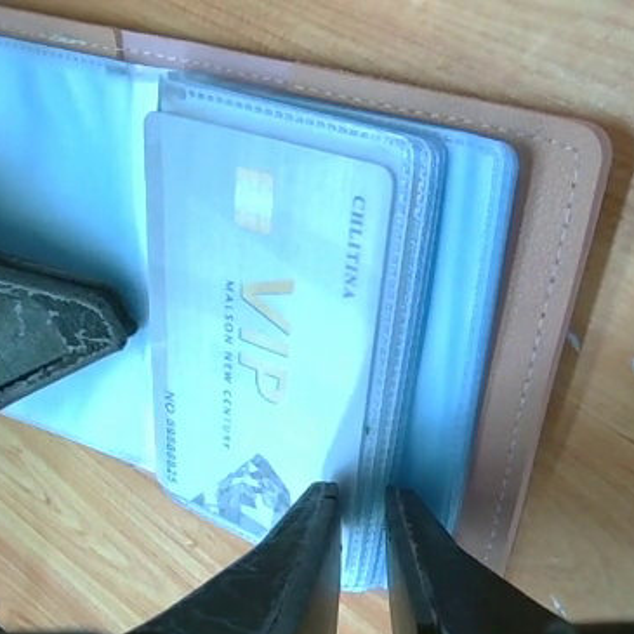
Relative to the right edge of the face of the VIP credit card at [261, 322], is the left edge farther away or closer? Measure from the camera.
farther away
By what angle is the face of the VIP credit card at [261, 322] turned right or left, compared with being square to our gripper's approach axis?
left by 30 degrees
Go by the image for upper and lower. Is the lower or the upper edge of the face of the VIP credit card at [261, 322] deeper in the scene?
lower
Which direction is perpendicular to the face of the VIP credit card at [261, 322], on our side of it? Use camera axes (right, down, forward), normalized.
[-0.53, 0.24, -0.82]
